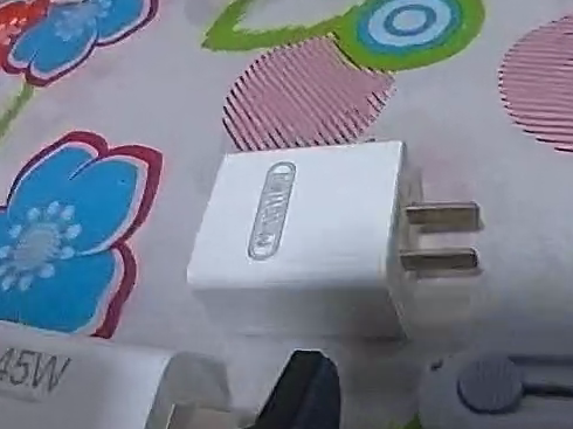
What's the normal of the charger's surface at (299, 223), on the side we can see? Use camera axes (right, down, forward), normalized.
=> x=-0.33, y=-0.59, z=-0.74
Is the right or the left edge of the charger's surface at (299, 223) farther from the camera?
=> left
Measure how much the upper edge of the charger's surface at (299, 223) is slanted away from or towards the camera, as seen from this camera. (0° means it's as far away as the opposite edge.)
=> away by 38°
